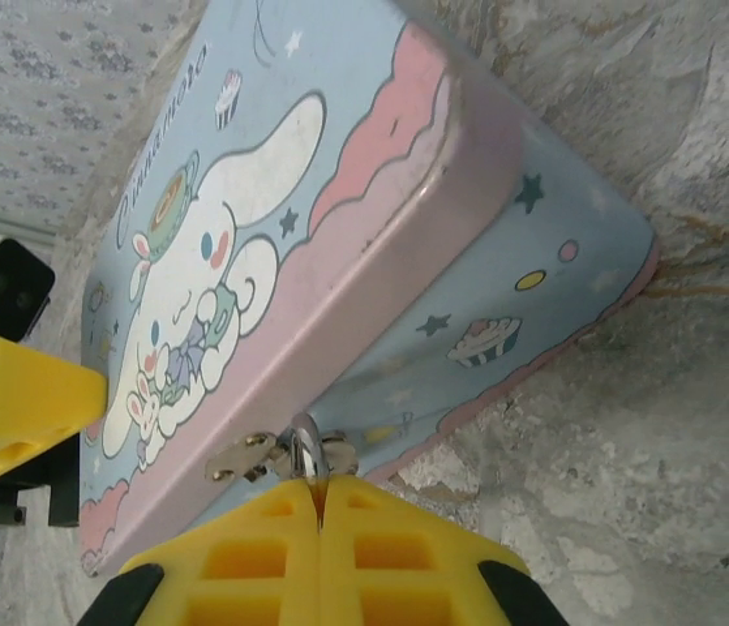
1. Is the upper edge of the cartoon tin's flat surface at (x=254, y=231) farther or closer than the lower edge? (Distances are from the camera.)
farther
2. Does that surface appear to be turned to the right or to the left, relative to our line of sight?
left
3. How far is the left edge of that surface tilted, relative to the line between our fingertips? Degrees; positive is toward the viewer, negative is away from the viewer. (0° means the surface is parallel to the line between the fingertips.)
-52
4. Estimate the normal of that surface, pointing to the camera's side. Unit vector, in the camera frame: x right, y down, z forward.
x=-0.74, y=-0.17, z=-0.66
